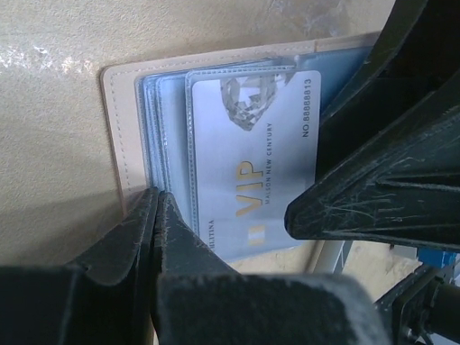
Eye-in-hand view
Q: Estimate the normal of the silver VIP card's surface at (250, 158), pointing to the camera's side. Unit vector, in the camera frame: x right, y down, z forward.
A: (0.29, 0.42, -0.86)
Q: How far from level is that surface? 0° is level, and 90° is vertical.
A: 31 degrees
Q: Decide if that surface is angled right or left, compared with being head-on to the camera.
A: right
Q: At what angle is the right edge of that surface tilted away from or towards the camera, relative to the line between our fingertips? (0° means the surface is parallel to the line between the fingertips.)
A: 8 degrees away from the camera
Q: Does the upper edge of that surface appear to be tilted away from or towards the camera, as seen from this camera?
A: towards the camera
